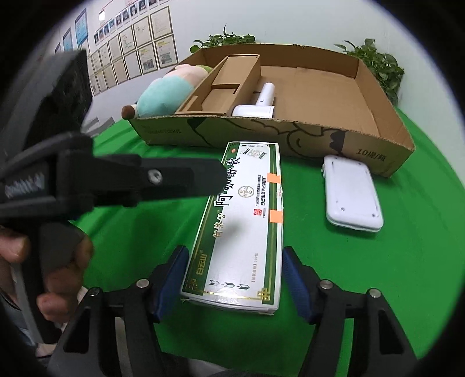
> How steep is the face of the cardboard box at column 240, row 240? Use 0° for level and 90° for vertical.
1 degree.
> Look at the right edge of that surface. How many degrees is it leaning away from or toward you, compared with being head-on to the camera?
3 degrees toward.
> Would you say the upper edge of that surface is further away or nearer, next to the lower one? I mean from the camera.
Further away.
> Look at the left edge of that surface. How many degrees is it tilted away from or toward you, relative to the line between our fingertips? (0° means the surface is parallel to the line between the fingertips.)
5 degrees away.
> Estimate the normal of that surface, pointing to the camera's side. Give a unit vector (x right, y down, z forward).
(-0.09, -0.69, -0.72)
